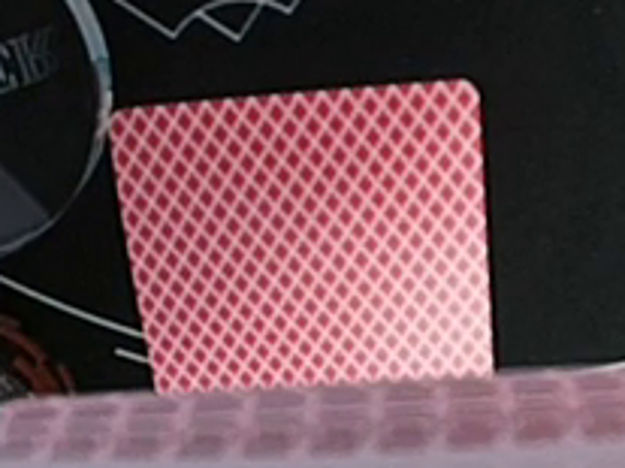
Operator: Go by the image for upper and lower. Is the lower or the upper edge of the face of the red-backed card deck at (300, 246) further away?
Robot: lower
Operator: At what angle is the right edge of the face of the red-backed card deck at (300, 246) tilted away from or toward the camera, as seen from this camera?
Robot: 4 deg toward
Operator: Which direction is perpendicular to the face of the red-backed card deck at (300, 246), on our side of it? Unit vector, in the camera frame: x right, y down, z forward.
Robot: [-0.05, 0.38, -0.93]
